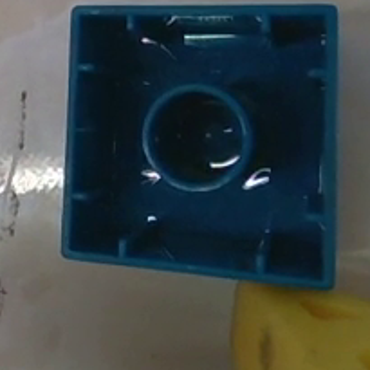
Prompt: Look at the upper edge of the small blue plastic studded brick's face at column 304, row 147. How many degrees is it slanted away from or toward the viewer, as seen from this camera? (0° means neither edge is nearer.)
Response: 3 deg toward

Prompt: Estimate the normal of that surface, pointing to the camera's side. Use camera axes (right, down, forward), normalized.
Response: (-0.24, 0.10, -0.97)

